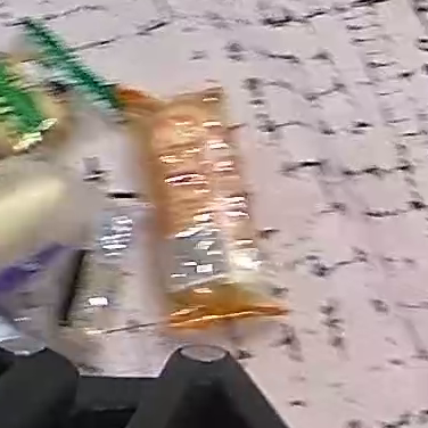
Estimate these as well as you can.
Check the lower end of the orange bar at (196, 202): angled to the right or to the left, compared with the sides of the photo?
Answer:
Right
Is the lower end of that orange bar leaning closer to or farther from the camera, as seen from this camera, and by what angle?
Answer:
27° closer
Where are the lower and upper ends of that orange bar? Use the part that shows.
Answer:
(218, 338) and (163, 68)
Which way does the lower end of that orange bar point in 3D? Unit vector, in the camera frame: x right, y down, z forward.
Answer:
x=0.22, y=0.88, z=-0.42
